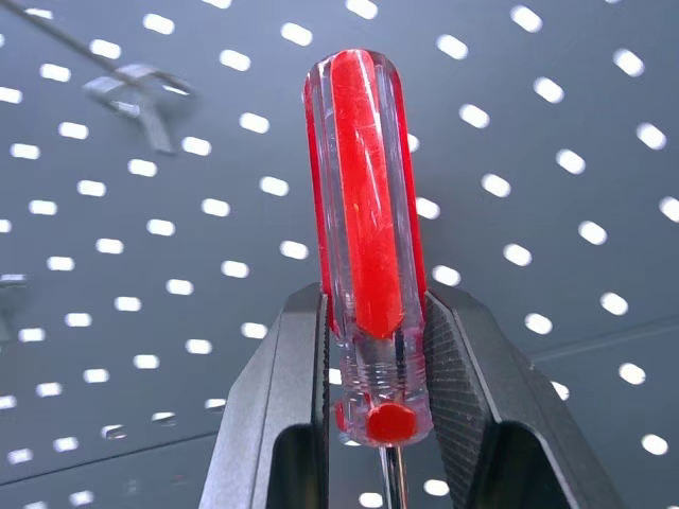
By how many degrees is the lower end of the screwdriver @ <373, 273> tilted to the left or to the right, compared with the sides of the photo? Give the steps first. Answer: Ends: lower <399, 508>; upper <348, 50>
Result: Right by 6°.
